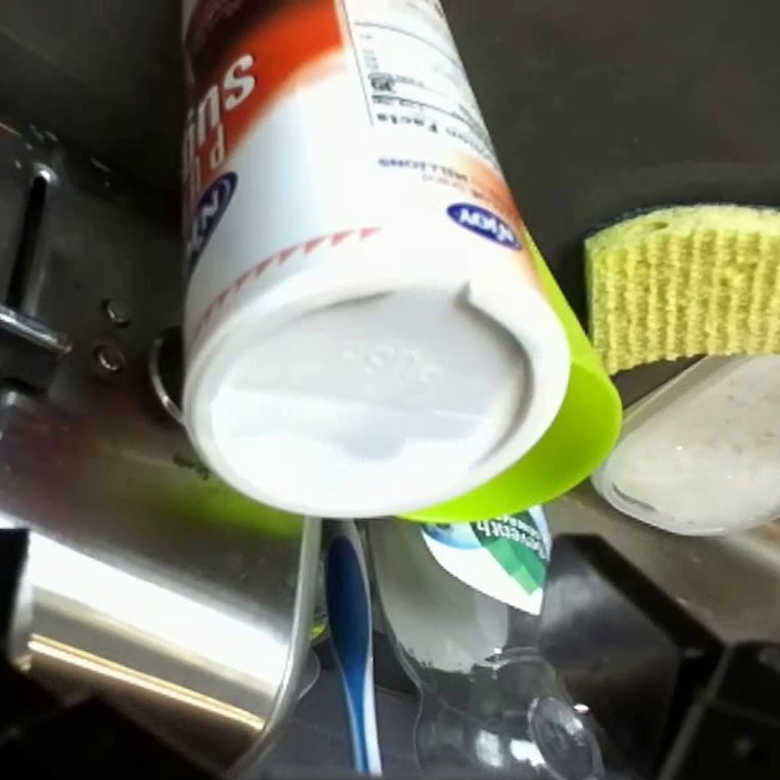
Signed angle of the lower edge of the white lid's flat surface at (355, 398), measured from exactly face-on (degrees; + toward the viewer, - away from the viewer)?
-42
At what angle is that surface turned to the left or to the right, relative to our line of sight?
11 degrees to the right
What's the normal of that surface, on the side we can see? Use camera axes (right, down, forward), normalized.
[0.16, 0.66, -0.73]
